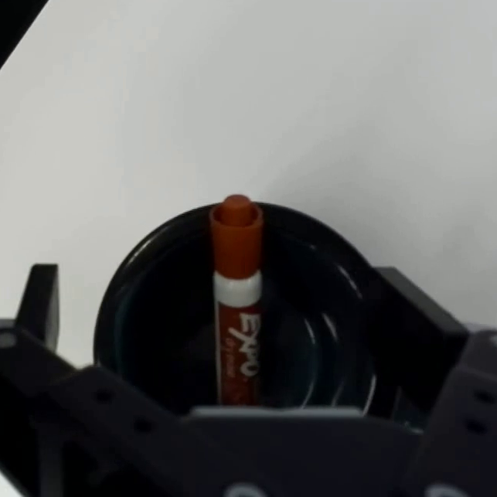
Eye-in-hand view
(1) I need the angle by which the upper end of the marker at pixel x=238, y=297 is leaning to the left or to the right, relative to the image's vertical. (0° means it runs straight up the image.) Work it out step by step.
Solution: Ends: upper x=238, y=195; lower x=237, y=405
Result: 0 degrees
